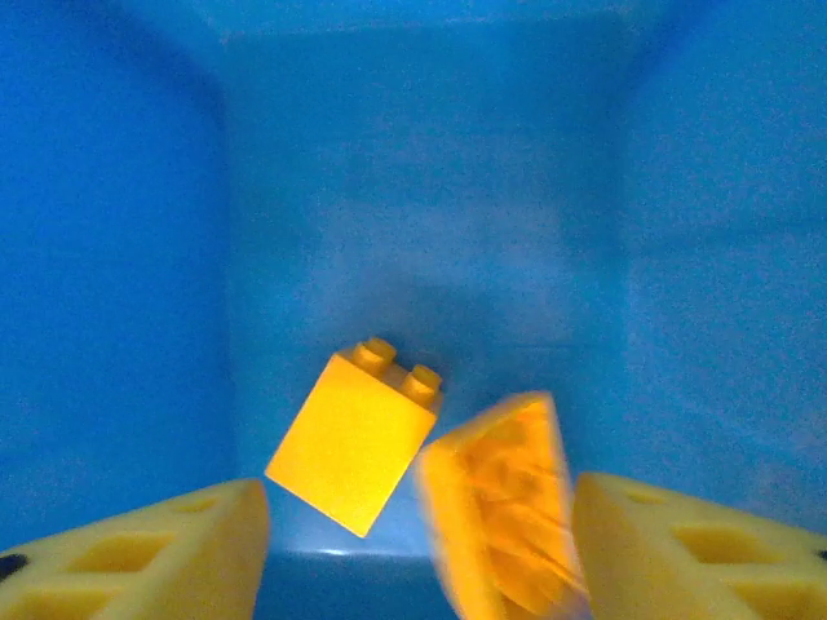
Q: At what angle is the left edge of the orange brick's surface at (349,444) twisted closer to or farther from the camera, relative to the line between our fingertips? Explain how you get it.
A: Normal (right, down, forward): [-0.04, 0.01, -1.00]
Line between the fingertips: [1.00, -0.02, -0.01]
Result: Farther from the camera by 2 degrees
